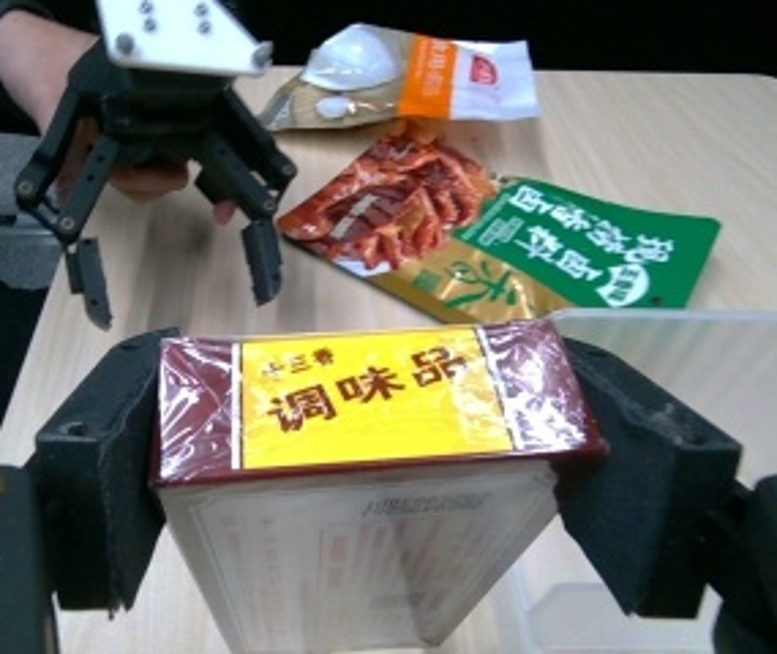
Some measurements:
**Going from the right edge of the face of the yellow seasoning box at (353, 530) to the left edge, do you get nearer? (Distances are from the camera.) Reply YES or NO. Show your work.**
Normal (right, down, forward): (0.18, 0.77, -0.61)
Result: YES

